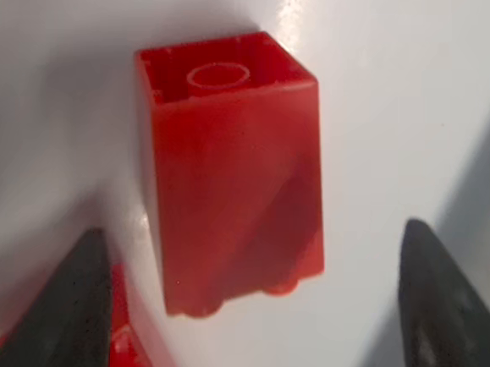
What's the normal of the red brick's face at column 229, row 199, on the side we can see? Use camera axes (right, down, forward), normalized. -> [0.28, 0.45, -0.85]
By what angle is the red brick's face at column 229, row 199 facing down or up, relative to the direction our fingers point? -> up by 22 deg
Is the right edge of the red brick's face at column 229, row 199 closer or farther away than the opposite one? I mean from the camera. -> farther away
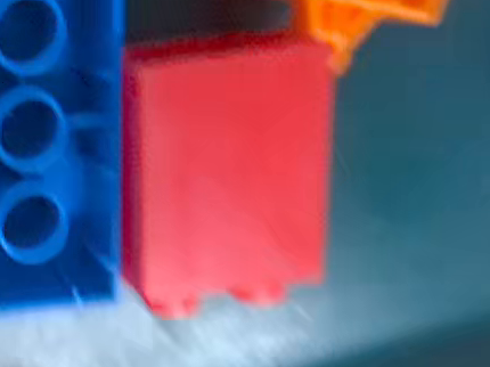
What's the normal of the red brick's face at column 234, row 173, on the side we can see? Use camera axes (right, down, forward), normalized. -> [0.44, 0.21, -0.87]
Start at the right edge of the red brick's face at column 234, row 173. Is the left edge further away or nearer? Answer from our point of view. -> nearer
